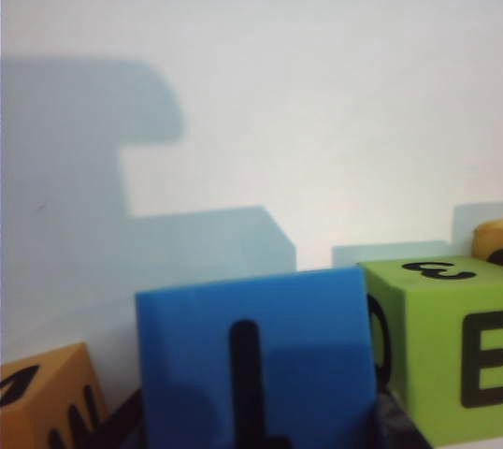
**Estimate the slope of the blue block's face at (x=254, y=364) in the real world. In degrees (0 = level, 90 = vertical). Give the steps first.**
Normal (right, down, forward): [0.04, -0.12, -0.99]
Up: [0.05, 0.09, -0.99]
Result: 12°

